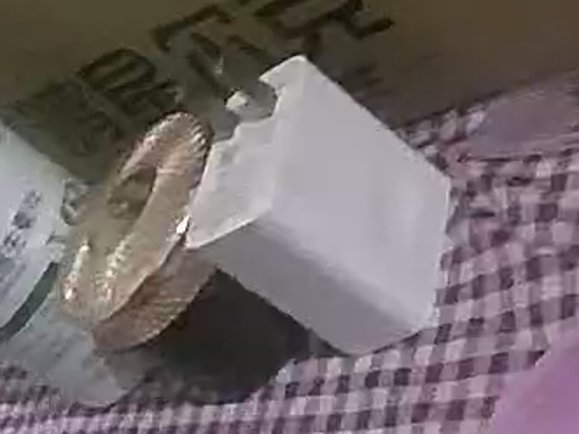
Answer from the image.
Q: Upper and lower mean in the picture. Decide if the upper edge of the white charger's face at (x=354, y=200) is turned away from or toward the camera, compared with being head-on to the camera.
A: away
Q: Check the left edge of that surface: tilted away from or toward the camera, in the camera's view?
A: toward
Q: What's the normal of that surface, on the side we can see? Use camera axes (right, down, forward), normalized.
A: (0.56, -0.24, -0.79)
